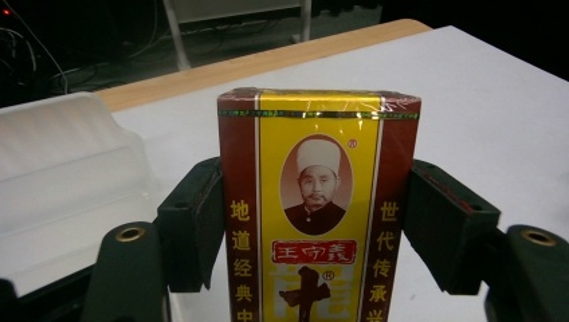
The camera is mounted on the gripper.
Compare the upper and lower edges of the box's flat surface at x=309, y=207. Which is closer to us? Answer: The upper edge
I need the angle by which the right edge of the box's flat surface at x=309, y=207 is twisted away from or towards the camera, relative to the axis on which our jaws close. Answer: Away from the camera by 1°
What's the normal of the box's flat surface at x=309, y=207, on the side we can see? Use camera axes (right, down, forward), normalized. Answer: [0.02, 0.27, -0.96]
